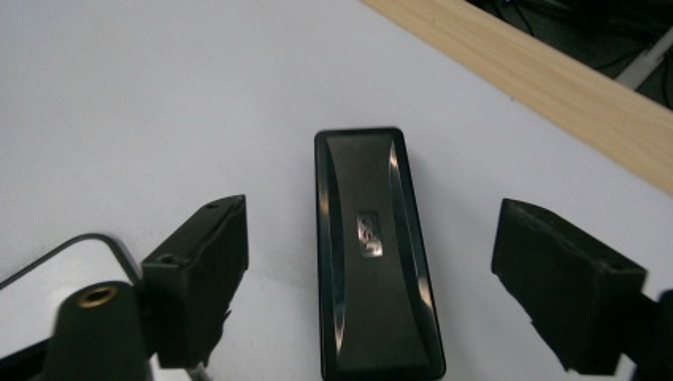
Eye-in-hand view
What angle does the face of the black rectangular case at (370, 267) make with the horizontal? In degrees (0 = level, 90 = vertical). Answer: 2°.
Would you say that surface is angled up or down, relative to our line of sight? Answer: Up.
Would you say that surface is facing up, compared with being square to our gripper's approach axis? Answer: Yes.
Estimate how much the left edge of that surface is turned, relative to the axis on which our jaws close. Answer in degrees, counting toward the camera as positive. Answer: -2
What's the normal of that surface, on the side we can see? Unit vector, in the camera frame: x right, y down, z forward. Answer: (-0.03, -0.46, -0.89)
